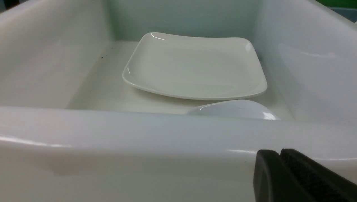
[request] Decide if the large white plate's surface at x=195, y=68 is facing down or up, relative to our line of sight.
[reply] up
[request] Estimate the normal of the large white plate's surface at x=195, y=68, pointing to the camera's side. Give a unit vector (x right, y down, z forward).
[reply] (0.01, -0.80, -0.60)
